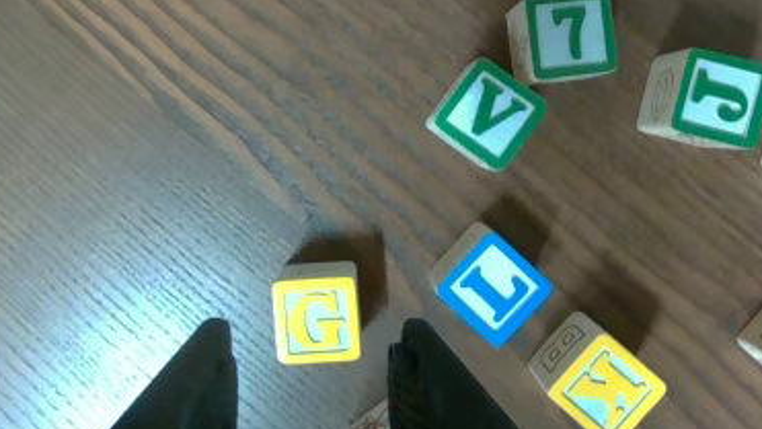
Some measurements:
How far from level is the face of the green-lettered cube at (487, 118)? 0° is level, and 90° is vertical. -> 1°
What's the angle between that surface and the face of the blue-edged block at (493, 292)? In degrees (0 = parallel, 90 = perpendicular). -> 1°
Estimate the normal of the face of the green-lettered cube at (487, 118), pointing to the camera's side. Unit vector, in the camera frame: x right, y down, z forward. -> [0.01, 0.12, -0.99]
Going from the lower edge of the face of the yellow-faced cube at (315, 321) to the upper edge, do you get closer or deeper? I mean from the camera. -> closer
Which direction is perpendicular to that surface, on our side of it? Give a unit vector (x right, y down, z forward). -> [0.02, 0.11, -0.99]
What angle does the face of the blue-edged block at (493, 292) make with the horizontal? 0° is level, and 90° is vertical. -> 0°
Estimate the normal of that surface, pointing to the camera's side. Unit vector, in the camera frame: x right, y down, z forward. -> [0.03, 0.12, -0.99]
